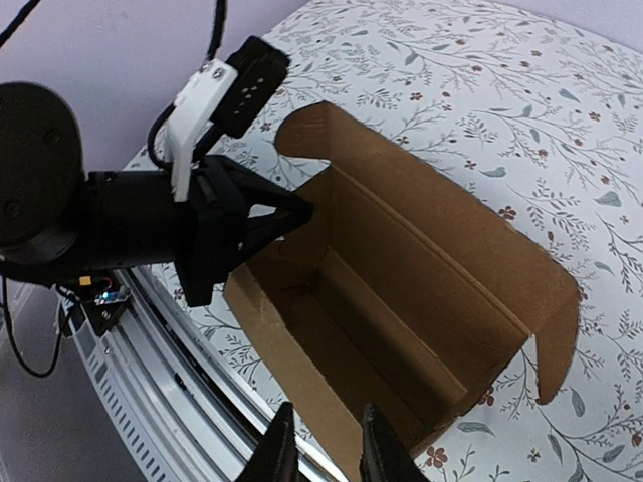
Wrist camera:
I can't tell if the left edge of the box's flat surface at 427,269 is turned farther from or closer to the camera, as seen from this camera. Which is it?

farther

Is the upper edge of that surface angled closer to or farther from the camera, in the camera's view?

closer

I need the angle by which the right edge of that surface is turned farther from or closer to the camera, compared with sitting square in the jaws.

55° closer

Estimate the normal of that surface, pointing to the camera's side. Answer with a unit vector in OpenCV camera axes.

[-0.81, 0.44, -0.39]

